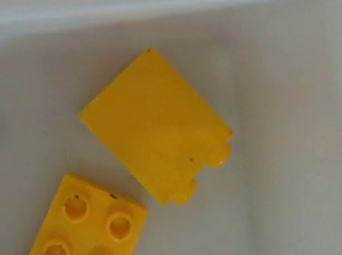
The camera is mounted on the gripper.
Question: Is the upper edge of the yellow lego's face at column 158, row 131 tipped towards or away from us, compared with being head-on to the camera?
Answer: Towards us.

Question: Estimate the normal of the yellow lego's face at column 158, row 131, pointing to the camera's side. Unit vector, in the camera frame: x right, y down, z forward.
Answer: x=0.14, y=0.14, z=-0.98

